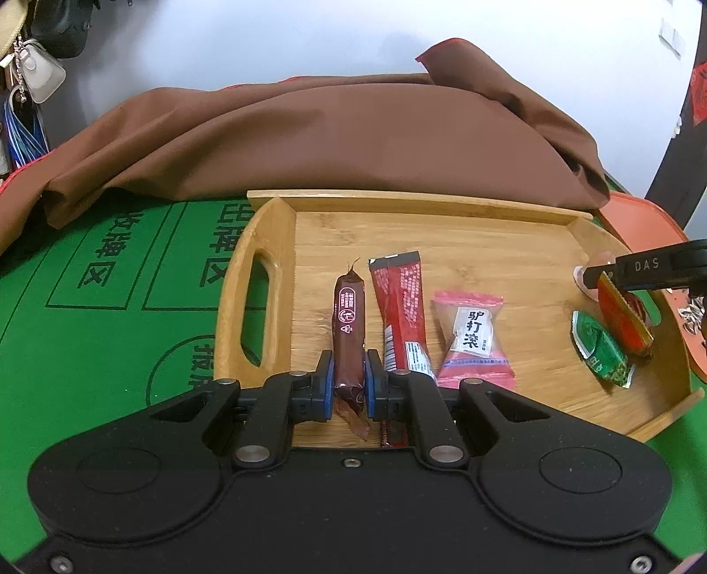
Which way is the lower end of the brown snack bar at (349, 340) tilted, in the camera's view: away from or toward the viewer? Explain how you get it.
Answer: Ends: lower (350, 413); upper (347, 267)
Axis, upper to lower (right, down, forward): (0.03, 0.76, -0.65)
Result: Toward
